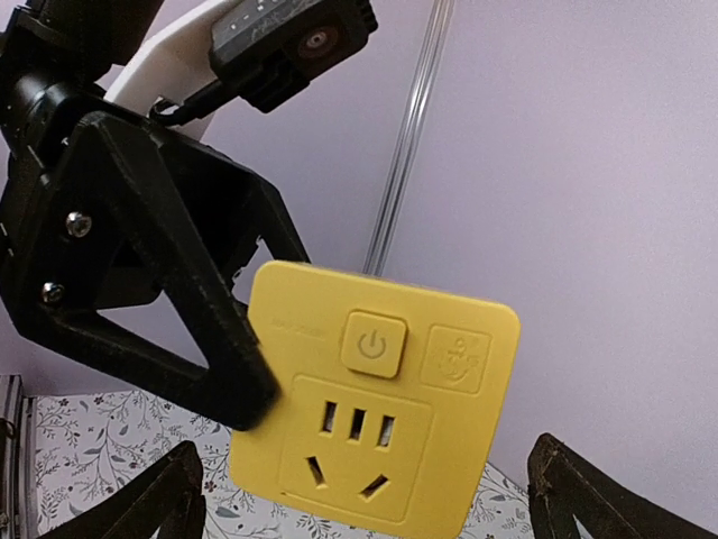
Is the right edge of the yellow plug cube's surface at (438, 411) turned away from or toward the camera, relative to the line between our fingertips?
toward
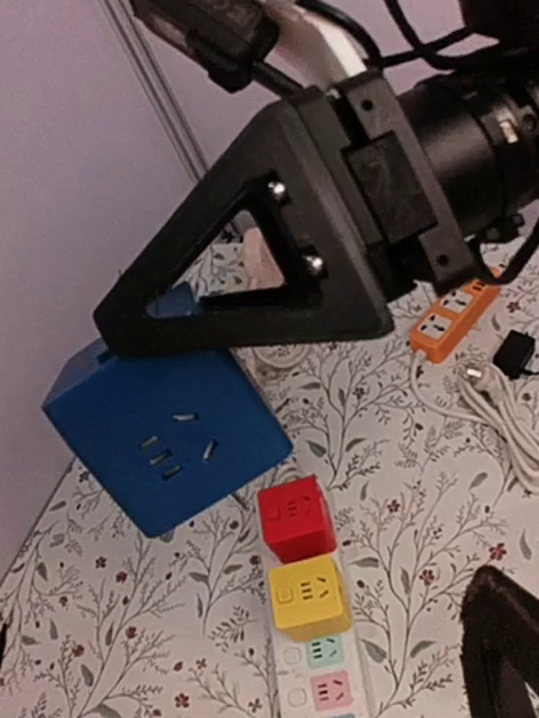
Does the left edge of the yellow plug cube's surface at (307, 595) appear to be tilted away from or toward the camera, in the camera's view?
away
